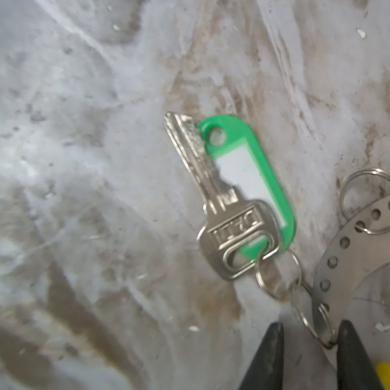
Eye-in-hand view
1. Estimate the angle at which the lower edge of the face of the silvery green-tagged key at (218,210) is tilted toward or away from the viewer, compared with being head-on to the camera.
6 degrees away from the viewer
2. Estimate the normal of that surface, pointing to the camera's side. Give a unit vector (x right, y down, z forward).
x=-0.15, y=0.06, z=-0.99
